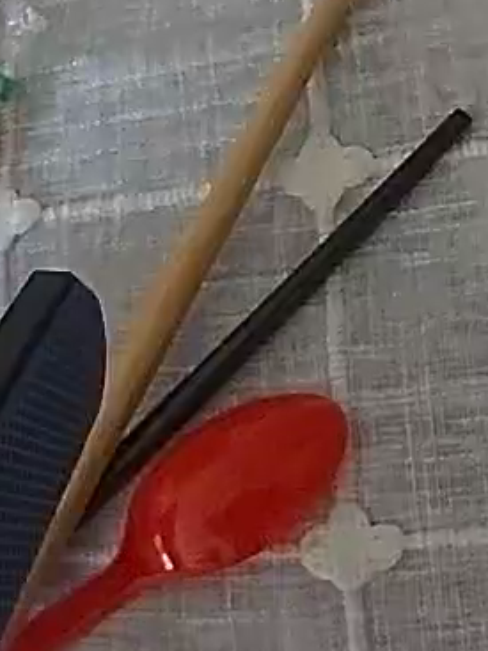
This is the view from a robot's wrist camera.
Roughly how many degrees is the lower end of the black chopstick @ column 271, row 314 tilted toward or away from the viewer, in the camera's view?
7 degrees away
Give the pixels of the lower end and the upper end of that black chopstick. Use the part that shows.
column 74, row 510 and column 467, row 112
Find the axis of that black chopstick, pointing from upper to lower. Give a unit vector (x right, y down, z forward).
x=-0.69, y=0.71, z=0.14
